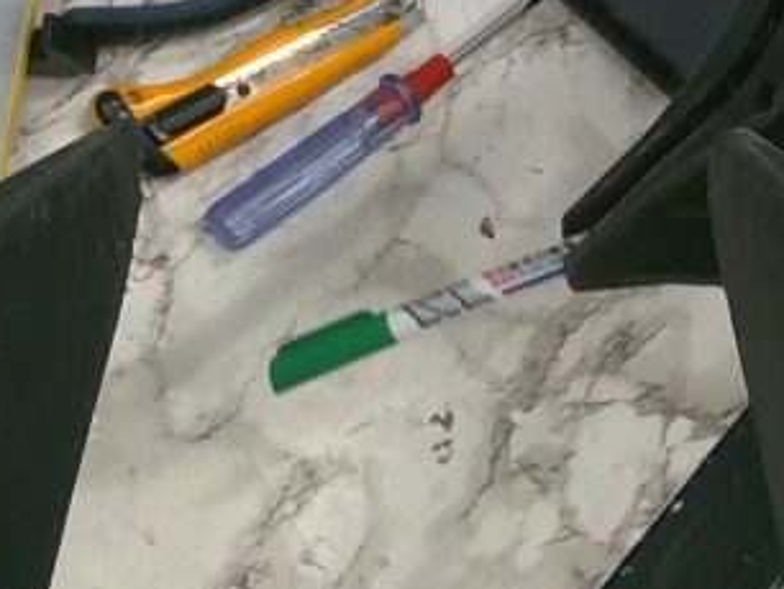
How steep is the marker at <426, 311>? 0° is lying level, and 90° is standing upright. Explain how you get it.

Ends: left <267, 373>; right <580, 251>
Axis, right to left (right, down, forward): (-0.91, 0.34, 0.25)
Up: (0.39, -0.10, -0.91)
Result: 38 deg.

